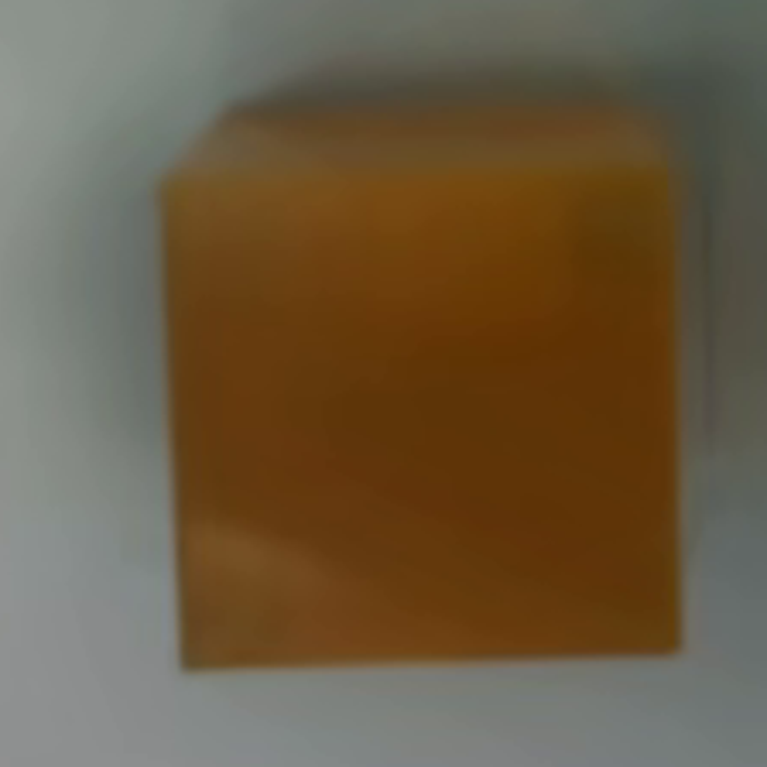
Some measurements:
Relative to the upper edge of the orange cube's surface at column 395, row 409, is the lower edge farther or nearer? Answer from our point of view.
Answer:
farther
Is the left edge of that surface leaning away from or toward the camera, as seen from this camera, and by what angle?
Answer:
0°
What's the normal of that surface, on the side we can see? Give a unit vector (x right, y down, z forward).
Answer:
[-0.01, 0.21, -0.98]
